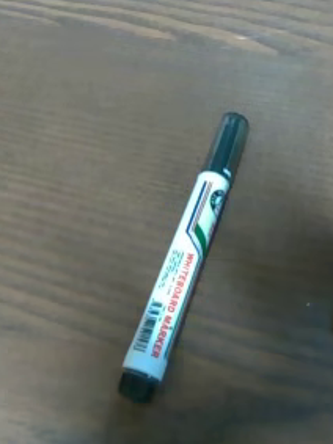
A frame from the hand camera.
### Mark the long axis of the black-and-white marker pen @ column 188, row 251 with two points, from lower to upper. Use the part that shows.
column 131, row 399 and column 241, row 114

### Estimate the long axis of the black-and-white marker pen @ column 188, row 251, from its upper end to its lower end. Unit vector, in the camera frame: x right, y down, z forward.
[-0.35, 0.83, -0.44]

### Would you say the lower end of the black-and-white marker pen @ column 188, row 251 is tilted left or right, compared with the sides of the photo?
left

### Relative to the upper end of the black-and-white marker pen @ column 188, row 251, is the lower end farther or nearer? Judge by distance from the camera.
nearer

